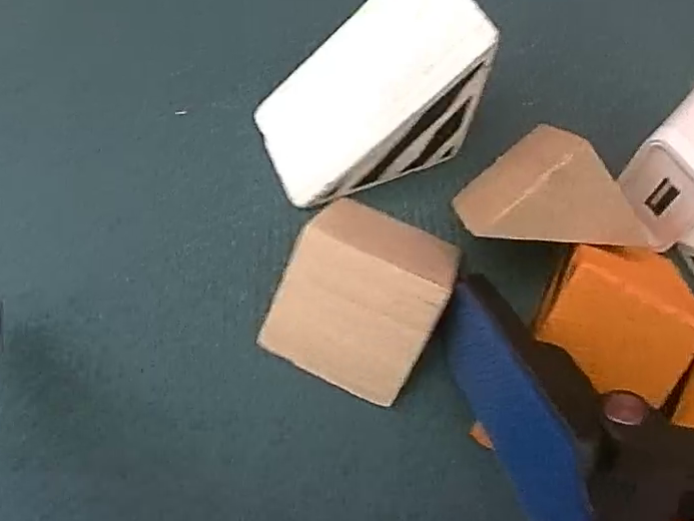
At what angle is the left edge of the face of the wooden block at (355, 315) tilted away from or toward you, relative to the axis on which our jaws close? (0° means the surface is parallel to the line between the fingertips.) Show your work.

Normal (right, down, forward): (-0.31, 0.36, -0.88)
Line between the fingertips: (0.98, -0.02, 0.21)
Result: away by 30°

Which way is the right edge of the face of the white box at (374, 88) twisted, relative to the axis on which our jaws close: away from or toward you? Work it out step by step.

Normal (right, down, forward): (-0.58, -0.05, -0.81)
Line between the fingertips: (0.98, -0.02, 0.21)
Result: toward

